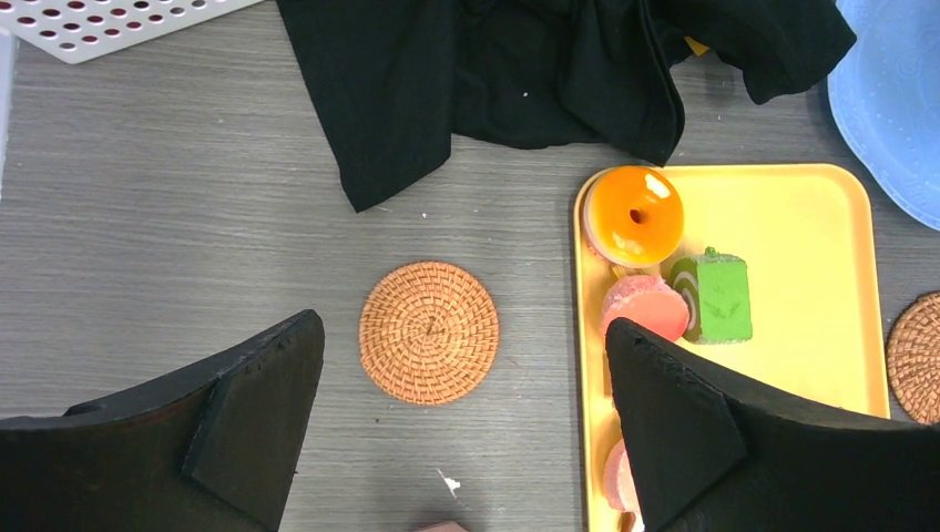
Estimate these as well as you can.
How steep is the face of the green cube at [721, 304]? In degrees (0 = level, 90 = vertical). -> 0 degrees
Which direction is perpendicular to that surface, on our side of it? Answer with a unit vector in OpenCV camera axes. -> [0.05, -0.06, -1.00]
